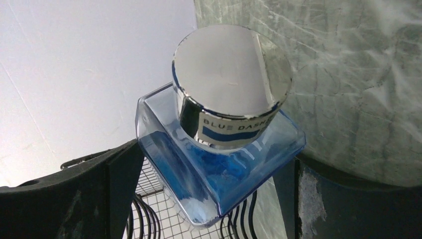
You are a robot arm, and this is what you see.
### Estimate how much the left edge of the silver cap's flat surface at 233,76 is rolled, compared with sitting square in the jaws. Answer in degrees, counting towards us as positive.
6

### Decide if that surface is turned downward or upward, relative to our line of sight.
Upward.

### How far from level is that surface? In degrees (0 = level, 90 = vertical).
87 degrees.

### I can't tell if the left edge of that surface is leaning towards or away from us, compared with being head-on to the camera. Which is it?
Towards us.

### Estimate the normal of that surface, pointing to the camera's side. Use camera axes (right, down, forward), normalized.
(0.08, -0.45, -0.89)

